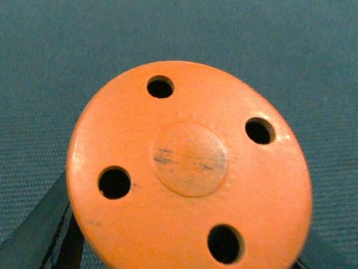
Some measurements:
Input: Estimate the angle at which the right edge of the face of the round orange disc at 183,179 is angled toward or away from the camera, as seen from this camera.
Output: Away from the camera by 11°.
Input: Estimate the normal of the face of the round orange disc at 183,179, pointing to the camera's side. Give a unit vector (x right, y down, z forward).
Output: [0.18, -0.24, -0.95]
